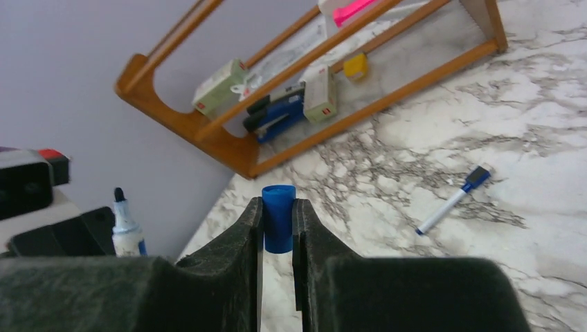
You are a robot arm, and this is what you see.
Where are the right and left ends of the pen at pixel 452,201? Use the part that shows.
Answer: 488,166 and 418,234
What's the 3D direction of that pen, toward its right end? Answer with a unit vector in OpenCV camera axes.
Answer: x=0.65, y=-0.74, z=-0.19
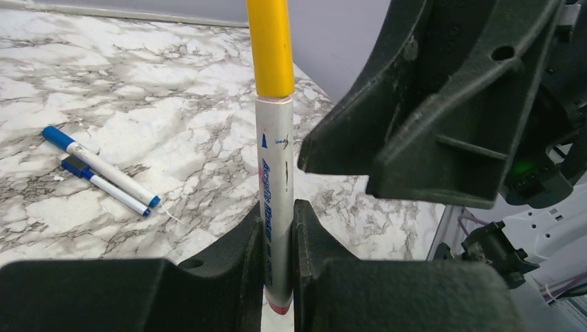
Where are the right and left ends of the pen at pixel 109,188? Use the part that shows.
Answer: 149,214 and 63,158
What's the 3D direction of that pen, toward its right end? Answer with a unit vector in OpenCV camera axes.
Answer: x=0.82, y=0.57, z=0.08
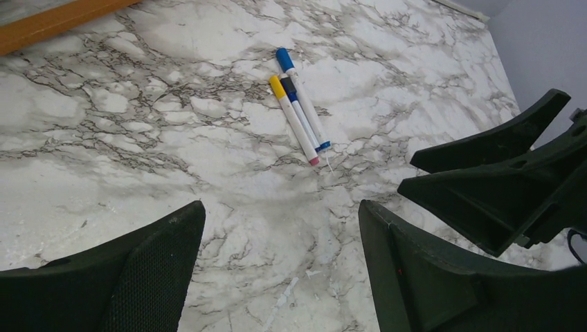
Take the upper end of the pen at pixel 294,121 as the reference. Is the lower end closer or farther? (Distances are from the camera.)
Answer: Closer.
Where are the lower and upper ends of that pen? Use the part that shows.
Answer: 315,164 and 271,76
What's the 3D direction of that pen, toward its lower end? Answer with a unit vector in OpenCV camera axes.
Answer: x=0.44, y=0.89, z=-0.12
